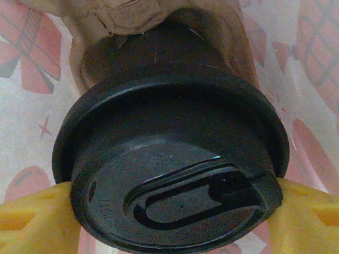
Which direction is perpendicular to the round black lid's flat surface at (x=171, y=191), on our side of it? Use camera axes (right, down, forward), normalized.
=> (0.03, 0.63, -0.78)
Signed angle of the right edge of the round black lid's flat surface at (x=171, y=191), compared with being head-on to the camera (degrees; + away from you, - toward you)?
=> 3
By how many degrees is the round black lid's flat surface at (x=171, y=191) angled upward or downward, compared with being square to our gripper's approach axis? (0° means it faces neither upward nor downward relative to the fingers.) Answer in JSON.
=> {"direction": "down", "degrees": 7}
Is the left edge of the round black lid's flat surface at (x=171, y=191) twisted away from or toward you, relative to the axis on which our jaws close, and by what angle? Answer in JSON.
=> {"direction": "toward", "degrees": 1}
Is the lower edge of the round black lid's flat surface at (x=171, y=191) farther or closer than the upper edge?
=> farther
